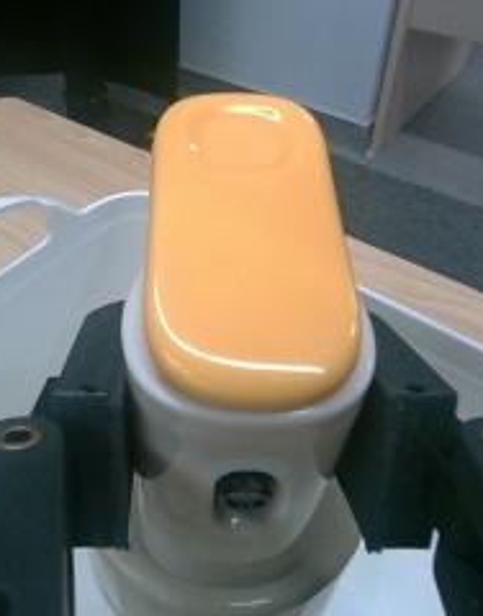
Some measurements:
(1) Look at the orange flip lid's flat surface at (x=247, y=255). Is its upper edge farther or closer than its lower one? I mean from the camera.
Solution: Farther
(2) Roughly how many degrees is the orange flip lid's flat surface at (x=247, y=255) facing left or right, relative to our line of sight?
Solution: Right by 10°
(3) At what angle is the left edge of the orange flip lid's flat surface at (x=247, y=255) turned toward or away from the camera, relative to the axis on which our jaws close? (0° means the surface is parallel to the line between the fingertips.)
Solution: Toward the camera by 2°
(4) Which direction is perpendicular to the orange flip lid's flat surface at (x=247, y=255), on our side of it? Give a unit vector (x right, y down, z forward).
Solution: x=0.13, y=-0.55, z=-0.83
